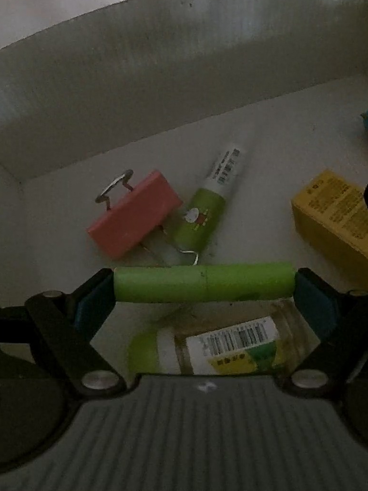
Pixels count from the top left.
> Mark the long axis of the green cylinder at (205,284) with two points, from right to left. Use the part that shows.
(295,279) and (114,284)
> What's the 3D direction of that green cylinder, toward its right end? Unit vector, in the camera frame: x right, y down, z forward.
(1.00, -0.02, -0.03)
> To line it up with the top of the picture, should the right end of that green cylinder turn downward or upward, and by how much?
Turn it downward by 2 deg.
